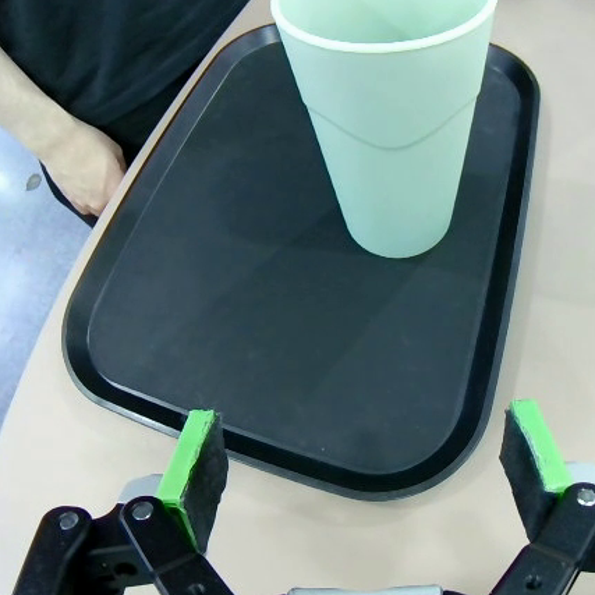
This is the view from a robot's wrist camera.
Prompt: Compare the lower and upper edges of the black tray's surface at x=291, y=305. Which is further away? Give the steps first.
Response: Normal (right, down, forward): x=-0.20, y=-0.42, z=-0.89
Result: the upper edge

